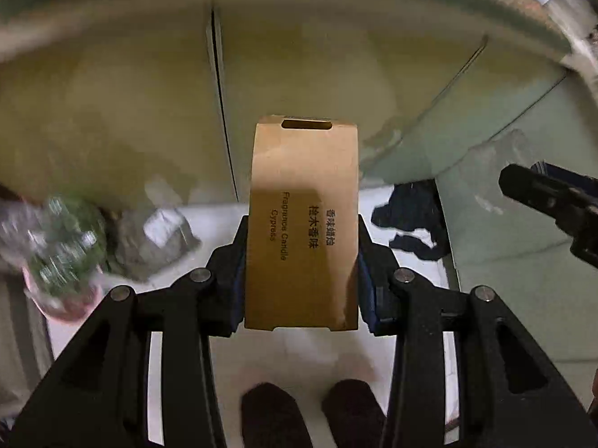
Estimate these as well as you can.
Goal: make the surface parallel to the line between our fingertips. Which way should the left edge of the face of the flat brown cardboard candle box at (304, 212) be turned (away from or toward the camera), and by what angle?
Turn it 3° away from the camera
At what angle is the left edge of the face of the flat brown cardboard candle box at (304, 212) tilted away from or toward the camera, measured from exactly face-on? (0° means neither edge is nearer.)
4° toward the camera
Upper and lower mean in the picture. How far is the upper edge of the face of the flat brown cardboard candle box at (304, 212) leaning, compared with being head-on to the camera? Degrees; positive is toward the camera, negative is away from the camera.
-7
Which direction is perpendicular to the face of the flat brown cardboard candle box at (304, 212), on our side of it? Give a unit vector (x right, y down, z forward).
x=0.04, y=-0.08, z=-1.00
